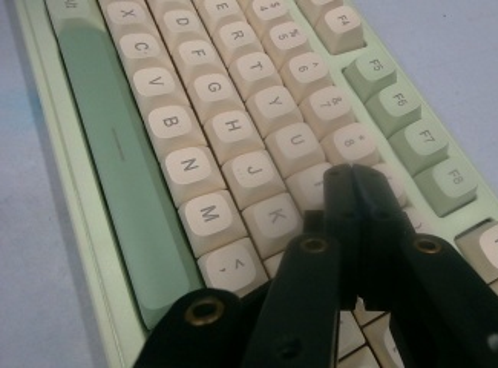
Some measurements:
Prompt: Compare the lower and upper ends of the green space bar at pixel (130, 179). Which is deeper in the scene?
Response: the upper end

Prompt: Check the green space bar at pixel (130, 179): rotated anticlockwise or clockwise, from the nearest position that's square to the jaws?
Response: anticlockwise

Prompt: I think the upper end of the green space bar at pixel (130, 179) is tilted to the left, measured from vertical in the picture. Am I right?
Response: yes

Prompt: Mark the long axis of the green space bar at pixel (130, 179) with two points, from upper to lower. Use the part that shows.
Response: (77, 22) and (176, 315)

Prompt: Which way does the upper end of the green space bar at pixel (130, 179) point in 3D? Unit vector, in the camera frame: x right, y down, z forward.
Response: x=-0.38, y=-0.83, z=0.41

